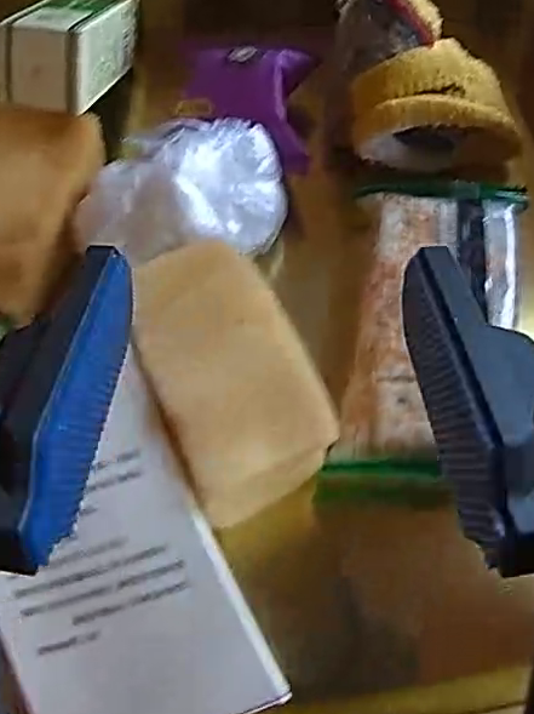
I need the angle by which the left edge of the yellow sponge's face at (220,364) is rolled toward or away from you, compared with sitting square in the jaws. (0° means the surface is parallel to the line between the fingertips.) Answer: 3 degrees toward me
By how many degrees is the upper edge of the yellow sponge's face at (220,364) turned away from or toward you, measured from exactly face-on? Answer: 24 degrees away from me
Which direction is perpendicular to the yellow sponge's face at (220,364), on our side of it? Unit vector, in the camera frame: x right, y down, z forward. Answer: (0.06, -0.41, -0.91)
